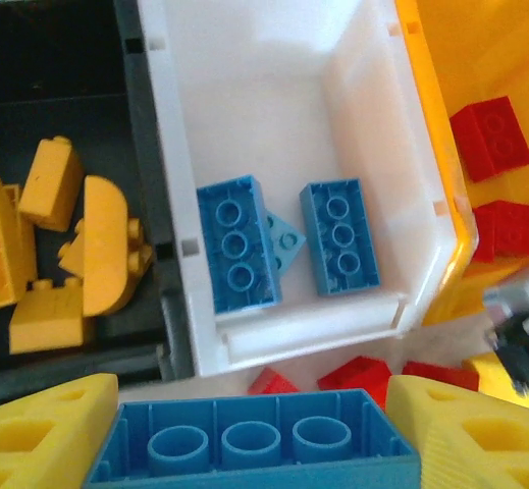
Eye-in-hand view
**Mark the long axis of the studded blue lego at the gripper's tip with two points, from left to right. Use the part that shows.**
88,445 and 414,431

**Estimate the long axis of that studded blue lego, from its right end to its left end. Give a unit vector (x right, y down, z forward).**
(-1.00, 0.06, 0.00)

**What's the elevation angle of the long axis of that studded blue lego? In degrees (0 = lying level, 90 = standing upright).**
12 deg.

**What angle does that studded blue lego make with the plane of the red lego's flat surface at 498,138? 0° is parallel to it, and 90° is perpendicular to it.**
7 deg.

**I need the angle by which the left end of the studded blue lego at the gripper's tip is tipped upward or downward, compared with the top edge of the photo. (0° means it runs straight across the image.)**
Down by 2 deg.

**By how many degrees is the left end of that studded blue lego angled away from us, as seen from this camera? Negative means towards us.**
3

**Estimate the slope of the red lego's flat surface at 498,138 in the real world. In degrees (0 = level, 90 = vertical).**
6 deg.

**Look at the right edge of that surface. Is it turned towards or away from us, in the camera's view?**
Away.

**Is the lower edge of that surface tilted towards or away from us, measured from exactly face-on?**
Towards.

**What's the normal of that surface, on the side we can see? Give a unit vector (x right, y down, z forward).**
(0.11, -0.09, -0.99)

